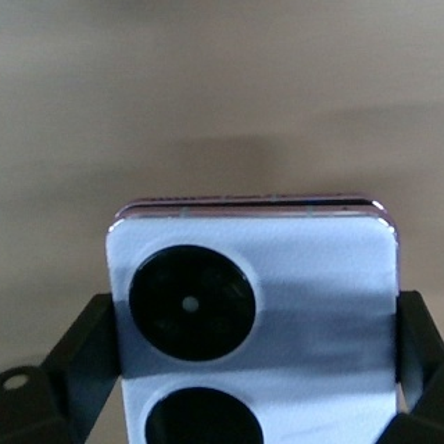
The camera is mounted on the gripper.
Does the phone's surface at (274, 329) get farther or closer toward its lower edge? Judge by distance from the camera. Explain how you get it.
Normal (right, down, forward): x=-0.14, y=0.36, z=-0.92
Result: farther
